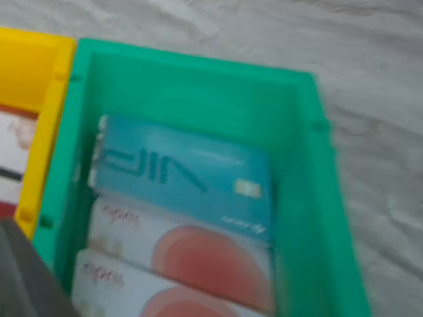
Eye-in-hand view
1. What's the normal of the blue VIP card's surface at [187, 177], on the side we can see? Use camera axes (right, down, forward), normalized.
(0.19, -0.56, -0.80)
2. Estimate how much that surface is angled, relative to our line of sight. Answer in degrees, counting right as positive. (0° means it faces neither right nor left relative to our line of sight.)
12
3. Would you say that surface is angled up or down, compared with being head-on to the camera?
up
